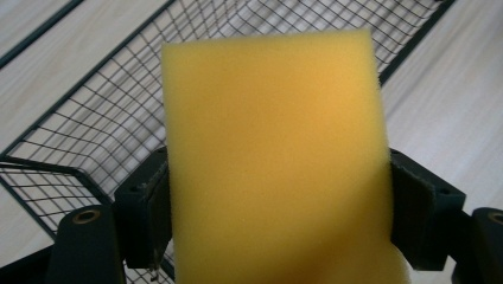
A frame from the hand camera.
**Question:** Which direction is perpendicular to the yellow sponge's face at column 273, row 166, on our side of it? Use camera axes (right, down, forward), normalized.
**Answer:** x=0.02, y=-0.05, z=-1.00

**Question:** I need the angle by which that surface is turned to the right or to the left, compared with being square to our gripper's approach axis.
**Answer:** right by 1 deg

